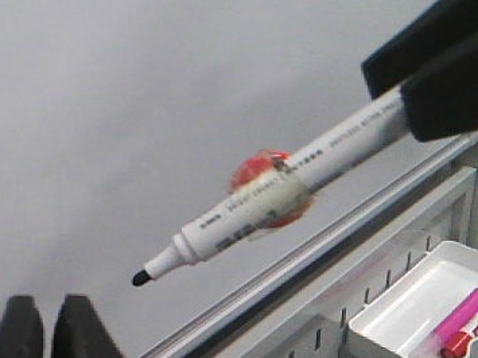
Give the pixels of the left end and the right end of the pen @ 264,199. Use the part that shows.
133,284 and 411,105
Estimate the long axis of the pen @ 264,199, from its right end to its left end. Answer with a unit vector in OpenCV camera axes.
(-0.82, 0.57, 0.03)
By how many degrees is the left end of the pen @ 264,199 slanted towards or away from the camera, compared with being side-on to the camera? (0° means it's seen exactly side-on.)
Away by 1 degree.
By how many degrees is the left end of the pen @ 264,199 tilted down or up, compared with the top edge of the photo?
Down by 33 degrees.
